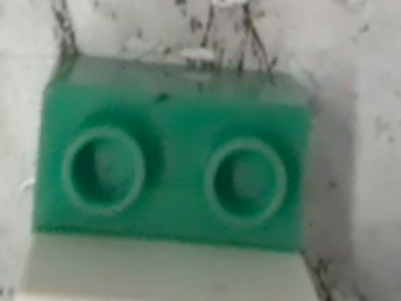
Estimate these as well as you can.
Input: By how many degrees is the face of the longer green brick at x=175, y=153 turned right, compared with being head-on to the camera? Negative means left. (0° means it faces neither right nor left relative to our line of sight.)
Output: 2
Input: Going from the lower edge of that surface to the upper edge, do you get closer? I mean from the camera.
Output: Yes
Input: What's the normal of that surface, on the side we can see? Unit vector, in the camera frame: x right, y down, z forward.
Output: x=0.06, y=0.25, z=-0.97
